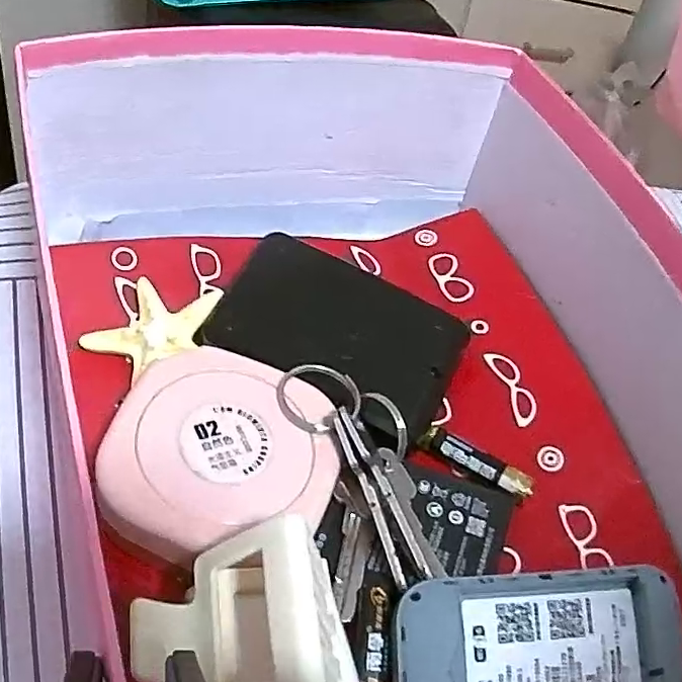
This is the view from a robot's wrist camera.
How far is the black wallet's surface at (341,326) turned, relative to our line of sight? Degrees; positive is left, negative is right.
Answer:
-11
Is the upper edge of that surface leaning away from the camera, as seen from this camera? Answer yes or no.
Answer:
Yes
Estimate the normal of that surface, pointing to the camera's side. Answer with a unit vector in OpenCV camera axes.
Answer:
[0.16, -0.61, -0.78]
